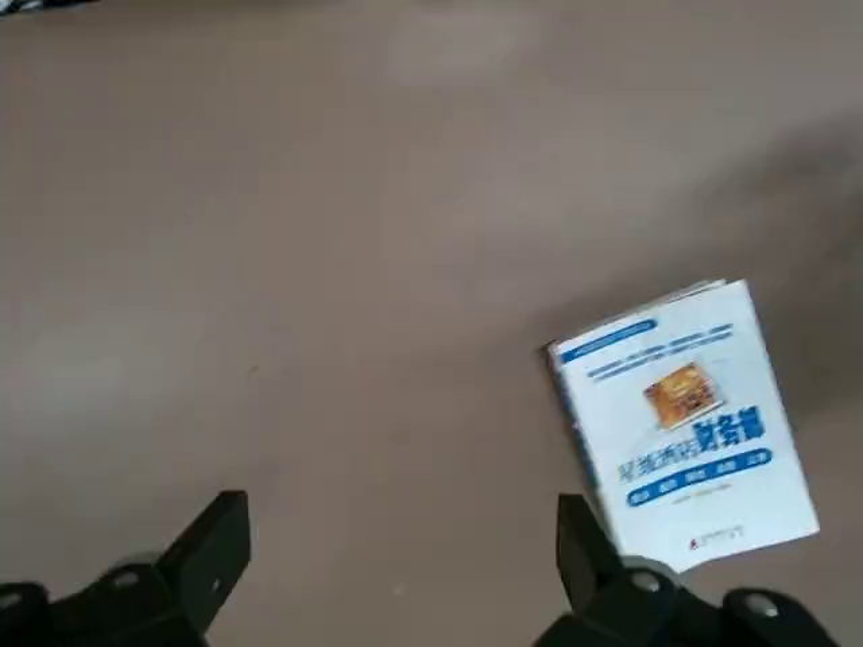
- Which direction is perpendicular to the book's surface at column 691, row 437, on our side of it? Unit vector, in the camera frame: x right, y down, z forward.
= (0.04, 0.07, -1.00)
